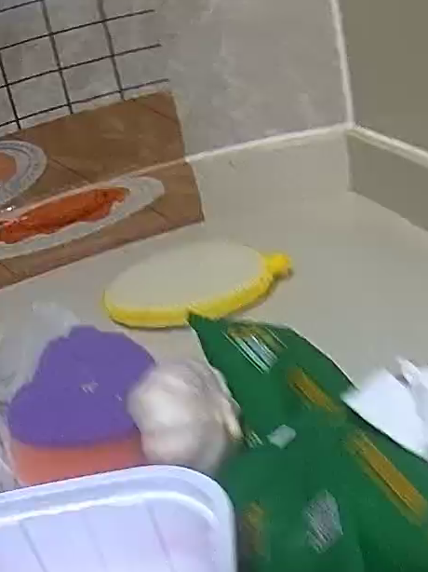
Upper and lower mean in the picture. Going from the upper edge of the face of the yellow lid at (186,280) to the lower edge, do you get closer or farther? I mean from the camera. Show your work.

Normal (right, down, forward): [-0.18, -0.89, -0.42]
Result: closer

